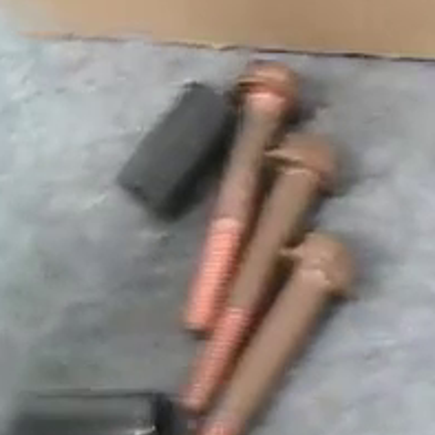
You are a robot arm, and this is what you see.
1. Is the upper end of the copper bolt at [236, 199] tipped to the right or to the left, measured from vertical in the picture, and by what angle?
16 deg right
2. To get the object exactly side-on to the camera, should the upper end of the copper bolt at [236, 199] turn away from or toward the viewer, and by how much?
Turn it 21 deg toward the viewer
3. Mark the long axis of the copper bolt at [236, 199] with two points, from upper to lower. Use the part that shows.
[276, 62] and [197, 331]
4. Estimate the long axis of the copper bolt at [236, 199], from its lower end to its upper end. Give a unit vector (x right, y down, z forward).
x=0.28, y=-0.90, z=0.33
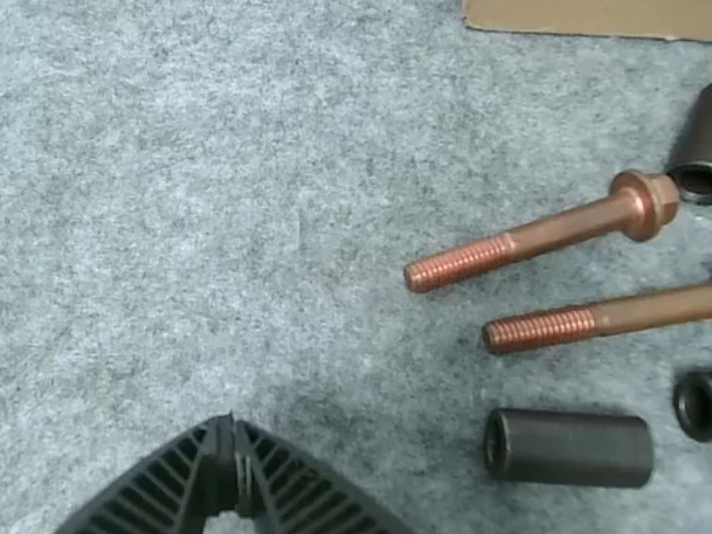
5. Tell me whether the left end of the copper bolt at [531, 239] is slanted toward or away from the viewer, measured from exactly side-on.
Toward
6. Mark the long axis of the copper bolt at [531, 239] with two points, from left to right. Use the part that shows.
[406, 281] and [677, 191]
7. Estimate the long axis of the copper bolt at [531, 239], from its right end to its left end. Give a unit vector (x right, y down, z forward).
x=-0.94, y=0.31, z=-0.10
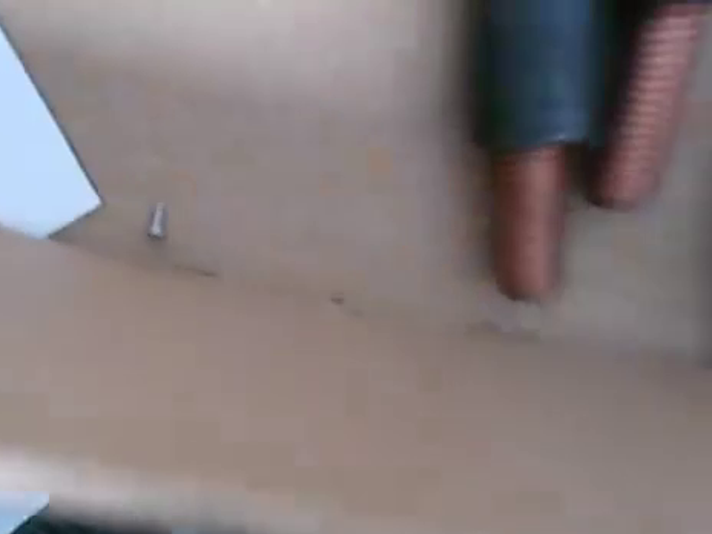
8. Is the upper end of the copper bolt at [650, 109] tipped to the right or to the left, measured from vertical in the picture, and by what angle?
16 deg right
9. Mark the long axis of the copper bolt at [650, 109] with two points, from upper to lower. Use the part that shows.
[680, 1] and [620, 209]
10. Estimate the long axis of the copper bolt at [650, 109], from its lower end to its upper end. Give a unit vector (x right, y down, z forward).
x=0.10, y=-0.93, z=-0.34
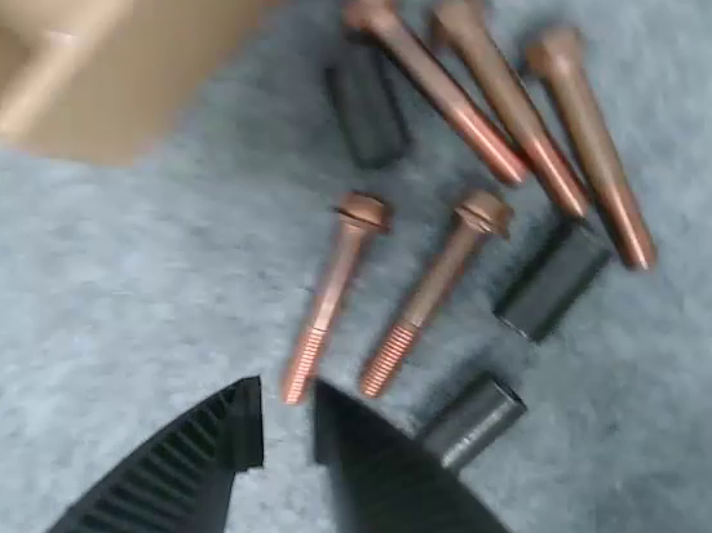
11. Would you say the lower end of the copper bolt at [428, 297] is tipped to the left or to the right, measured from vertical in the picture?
Left
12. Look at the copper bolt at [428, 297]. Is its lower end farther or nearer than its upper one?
Farther
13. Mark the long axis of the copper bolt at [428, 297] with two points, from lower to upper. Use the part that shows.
[365, 394] and [495, 195]
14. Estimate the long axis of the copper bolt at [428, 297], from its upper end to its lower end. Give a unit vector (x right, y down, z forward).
x=-0.50, y=0.84, z=0.20
